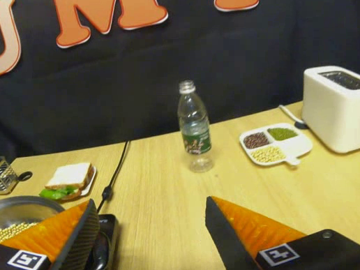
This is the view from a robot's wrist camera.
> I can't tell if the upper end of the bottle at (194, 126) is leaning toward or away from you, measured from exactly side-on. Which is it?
toward
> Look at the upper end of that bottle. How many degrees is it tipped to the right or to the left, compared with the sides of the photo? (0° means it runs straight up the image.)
left by 9°
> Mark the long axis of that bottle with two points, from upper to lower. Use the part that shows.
(186, 80) and (201, 172)
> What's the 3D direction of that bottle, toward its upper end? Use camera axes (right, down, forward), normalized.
[-0.15, -0.94, -0.32]
